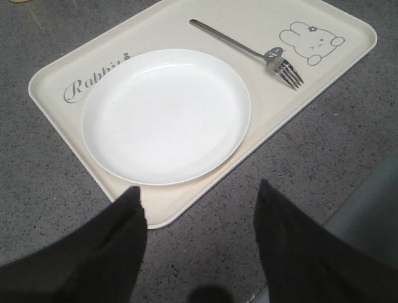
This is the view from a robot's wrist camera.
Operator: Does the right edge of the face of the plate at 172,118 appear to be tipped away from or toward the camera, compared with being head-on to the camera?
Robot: Toward the camera
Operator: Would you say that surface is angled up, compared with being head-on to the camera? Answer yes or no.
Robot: Yes
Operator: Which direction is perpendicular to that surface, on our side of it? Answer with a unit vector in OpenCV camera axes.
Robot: (-0.09, -0.49, -0.87)
